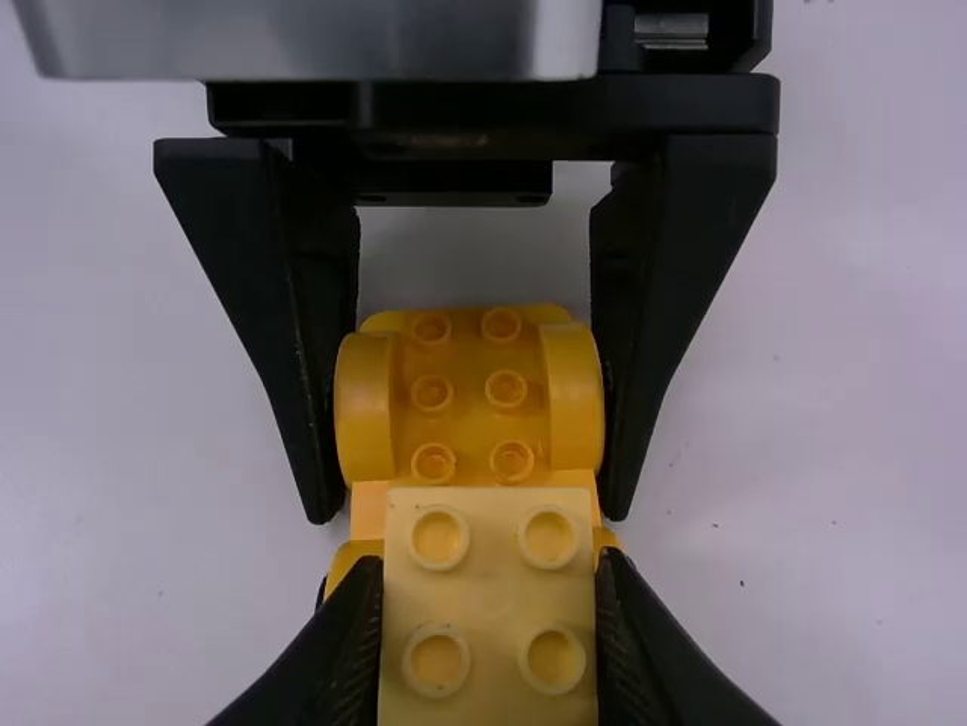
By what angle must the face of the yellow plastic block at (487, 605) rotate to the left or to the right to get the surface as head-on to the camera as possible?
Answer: Turn it 2° left
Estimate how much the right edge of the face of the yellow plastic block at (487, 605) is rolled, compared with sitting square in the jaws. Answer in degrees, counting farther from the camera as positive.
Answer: 3
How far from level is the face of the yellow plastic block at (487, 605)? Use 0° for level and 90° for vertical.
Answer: 5°
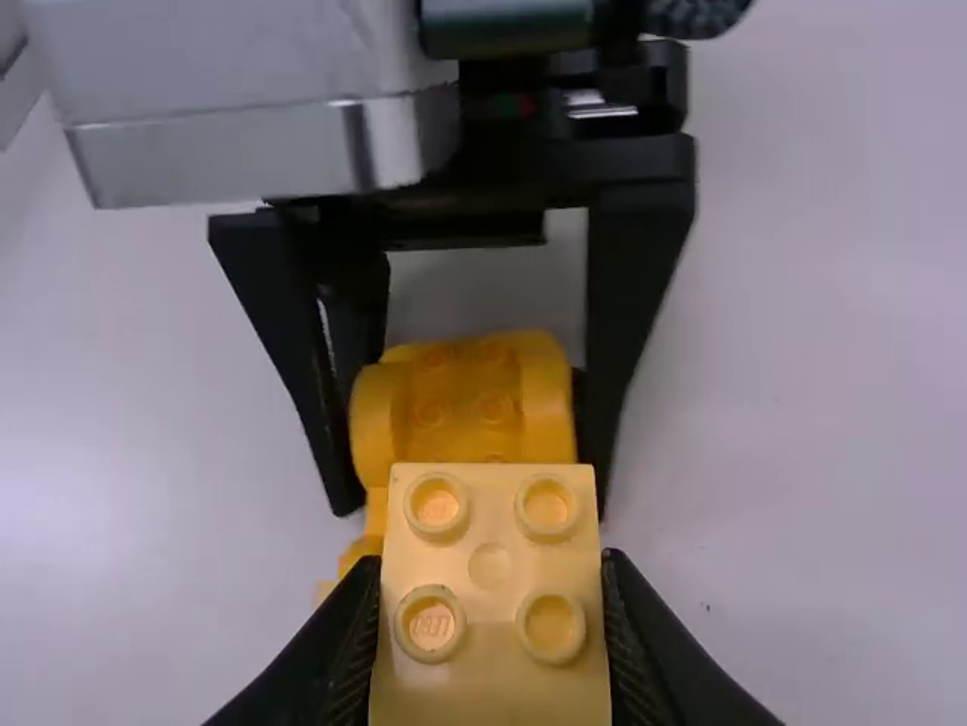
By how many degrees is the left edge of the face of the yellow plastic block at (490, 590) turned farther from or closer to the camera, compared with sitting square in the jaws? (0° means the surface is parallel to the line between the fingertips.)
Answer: 1° farther
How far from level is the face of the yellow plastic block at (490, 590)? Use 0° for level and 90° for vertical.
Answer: 6°
